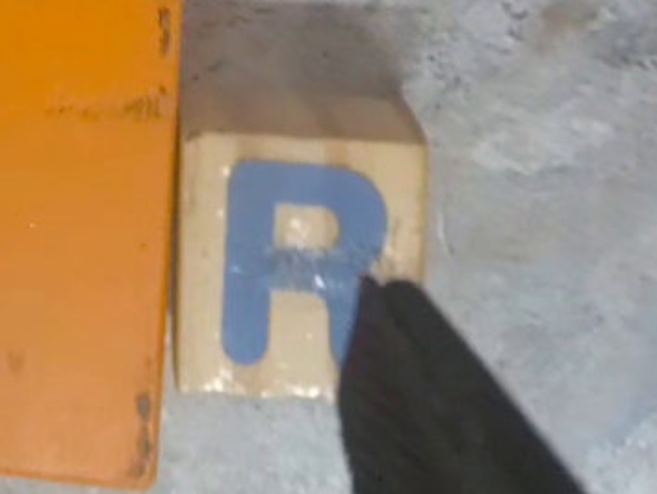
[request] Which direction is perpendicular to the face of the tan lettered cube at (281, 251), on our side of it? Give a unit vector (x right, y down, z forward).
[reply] [0.12, 0.44, -0.89]
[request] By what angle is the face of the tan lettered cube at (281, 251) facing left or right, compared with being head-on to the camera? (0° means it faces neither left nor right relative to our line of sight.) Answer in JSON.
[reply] {"direction": "right", "degrees": 5}
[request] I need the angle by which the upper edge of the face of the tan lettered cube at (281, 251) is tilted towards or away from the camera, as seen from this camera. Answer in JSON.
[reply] {"direction": "towards", "degrees": 27}
